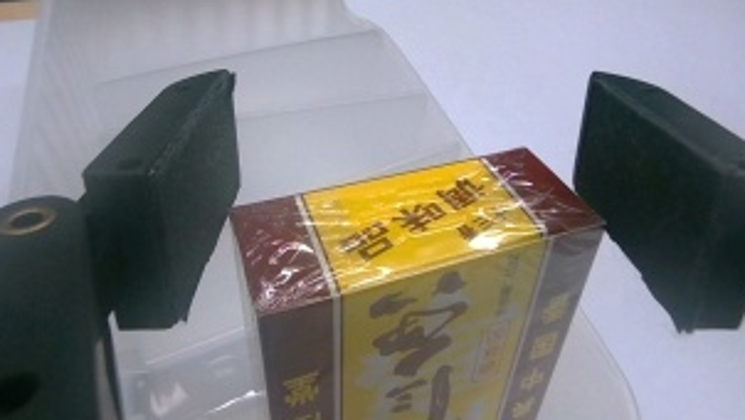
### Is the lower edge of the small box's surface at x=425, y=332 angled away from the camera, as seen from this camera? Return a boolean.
True

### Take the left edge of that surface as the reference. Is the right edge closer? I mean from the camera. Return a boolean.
False

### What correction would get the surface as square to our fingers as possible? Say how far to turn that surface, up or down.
Turn it 11 degrees up.

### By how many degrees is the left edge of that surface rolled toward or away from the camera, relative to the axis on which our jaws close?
18 degrees toward.

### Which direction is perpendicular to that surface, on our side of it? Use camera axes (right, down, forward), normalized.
x=0.31, y=0.58, z=-0.75

